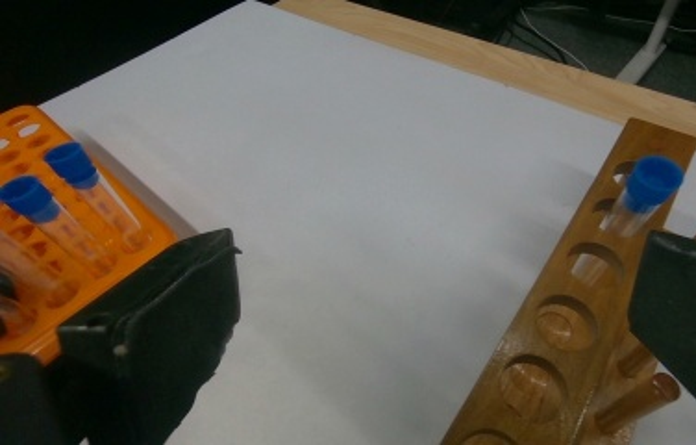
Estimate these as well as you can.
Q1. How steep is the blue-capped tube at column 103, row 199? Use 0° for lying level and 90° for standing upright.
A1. 78°

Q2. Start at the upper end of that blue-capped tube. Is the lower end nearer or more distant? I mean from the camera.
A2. More distant

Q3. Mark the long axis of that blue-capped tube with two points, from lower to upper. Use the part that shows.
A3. column 144, row 245 and column 56, row 148

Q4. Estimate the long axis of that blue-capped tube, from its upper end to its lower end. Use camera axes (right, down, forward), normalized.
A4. (0.00, 0.52, 0.85)

